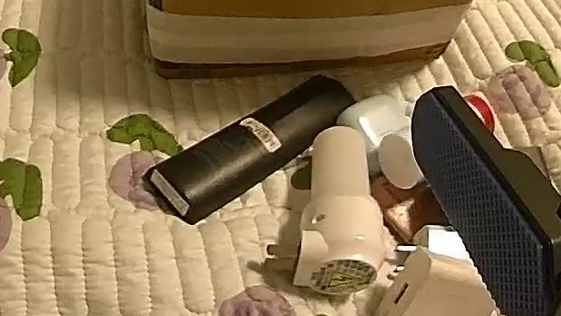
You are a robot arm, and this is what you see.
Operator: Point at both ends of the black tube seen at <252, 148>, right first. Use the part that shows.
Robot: <344, 82> and <157, 209>
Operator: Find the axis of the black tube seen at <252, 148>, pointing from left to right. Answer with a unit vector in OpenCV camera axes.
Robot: [0.65, -0.48, 0.59]
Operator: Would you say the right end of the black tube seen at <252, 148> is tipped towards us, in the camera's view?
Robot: no
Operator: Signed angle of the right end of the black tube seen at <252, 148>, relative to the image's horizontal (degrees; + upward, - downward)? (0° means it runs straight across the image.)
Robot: 34
